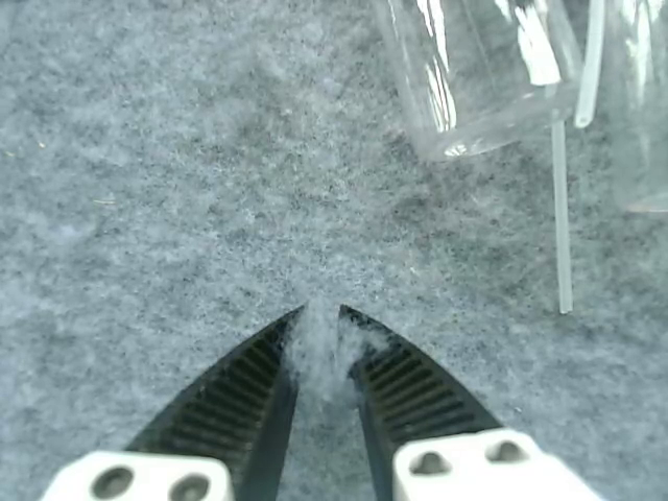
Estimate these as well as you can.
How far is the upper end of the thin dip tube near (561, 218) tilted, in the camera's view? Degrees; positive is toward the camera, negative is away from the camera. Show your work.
Ends: upper (557, 121); lower (566, 313)
Axis, lower to upper (right, down, forward): x=-0.01, y=-1.00, z=0.07
Result: -7
